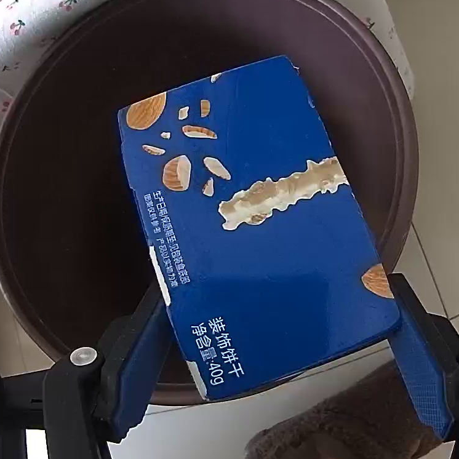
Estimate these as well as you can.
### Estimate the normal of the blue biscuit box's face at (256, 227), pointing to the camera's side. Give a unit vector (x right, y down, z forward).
(-0.06, -0.24, -0.97)

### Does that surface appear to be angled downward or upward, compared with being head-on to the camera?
up

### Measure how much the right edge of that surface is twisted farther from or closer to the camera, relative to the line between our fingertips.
farther by 4 deg

